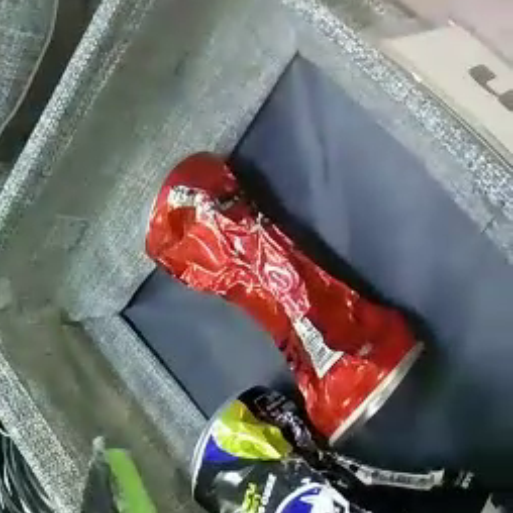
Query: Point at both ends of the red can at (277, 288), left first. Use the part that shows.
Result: (159, 186) and (389, 397)
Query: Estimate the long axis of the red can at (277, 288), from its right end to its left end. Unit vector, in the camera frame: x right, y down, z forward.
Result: (-0.71, -0.59, 0.38)
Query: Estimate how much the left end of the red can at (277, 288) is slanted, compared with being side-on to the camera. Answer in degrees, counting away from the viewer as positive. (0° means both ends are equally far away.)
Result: 20
